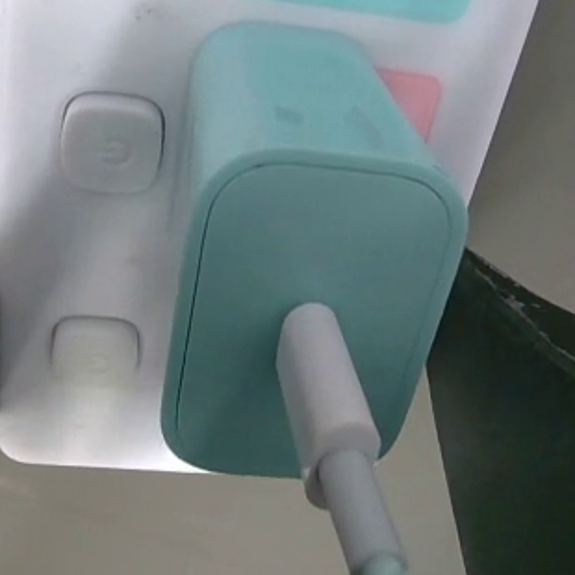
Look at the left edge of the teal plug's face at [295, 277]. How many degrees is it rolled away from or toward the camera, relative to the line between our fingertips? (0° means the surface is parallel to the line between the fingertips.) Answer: Toward by 3°.
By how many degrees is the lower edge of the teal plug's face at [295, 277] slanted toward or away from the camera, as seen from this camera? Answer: Away by 35°.
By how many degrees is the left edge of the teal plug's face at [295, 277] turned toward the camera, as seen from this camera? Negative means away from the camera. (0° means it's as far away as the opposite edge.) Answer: 9
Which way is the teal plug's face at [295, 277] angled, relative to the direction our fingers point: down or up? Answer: Up.
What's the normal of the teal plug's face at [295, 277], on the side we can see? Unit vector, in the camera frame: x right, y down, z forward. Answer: x=0.12, y=0.59, z=-0.80
